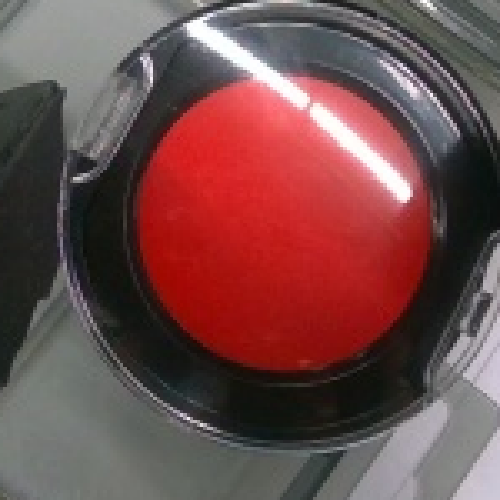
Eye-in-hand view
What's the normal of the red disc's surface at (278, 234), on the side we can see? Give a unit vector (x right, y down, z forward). [0.00, 0.19, -0.98]
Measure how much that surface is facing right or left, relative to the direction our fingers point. left by 2 deg
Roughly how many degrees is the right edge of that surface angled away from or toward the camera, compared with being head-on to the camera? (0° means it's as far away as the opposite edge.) away by 2 deg
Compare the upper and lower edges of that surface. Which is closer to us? upper
